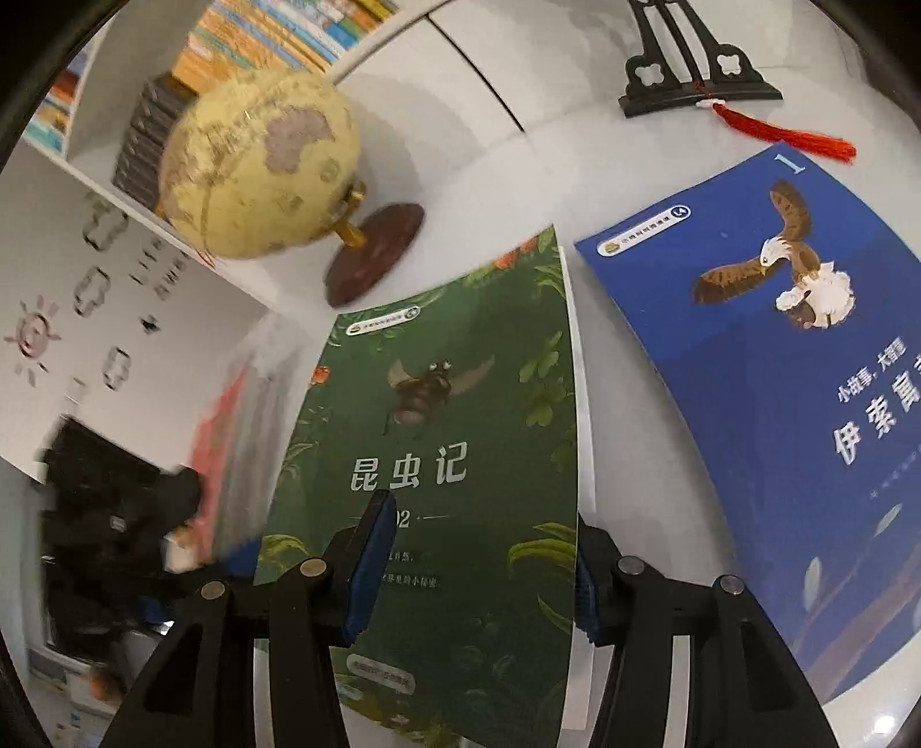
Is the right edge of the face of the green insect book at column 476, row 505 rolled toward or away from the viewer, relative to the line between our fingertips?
toward the viewer
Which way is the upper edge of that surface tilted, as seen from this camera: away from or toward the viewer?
away from the viewer
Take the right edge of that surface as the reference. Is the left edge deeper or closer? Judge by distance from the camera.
deeper
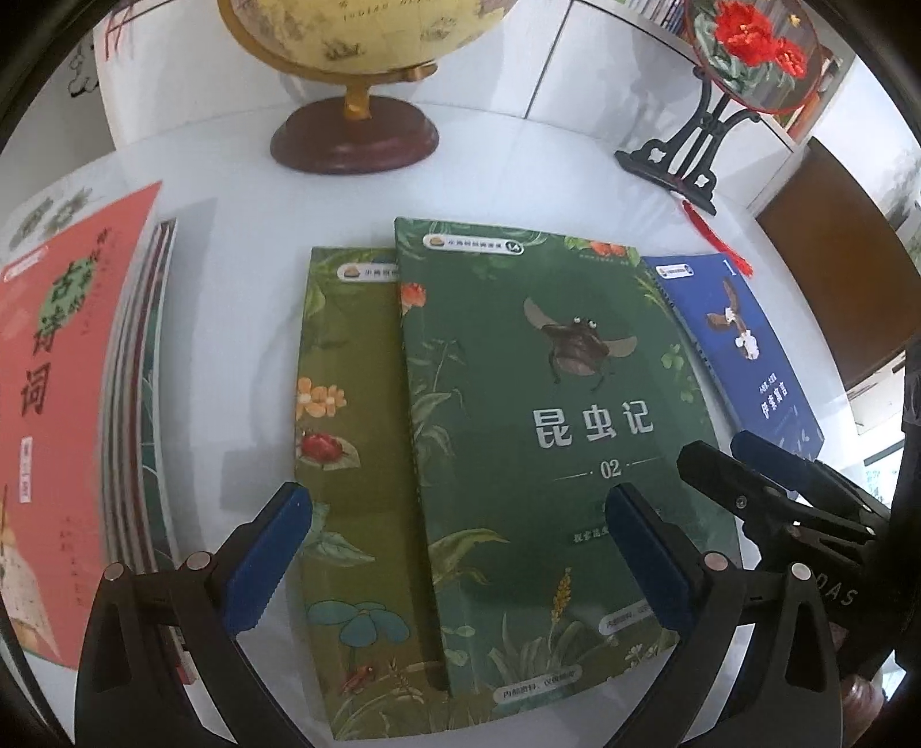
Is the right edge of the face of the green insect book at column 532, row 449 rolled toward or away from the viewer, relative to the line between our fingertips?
away from the viewer
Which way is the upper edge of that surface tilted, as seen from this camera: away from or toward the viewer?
away from the viewer
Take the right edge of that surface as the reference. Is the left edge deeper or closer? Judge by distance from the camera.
closer
